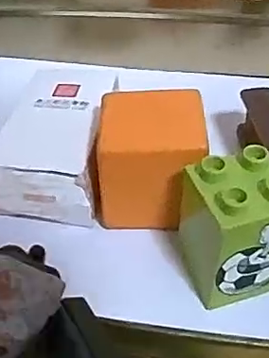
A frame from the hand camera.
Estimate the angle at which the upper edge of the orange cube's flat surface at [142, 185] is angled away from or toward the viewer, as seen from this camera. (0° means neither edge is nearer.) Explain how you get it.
Normal (right, down, forward): [-0.02, 0.58, -0.81]
Result: toward by 36°
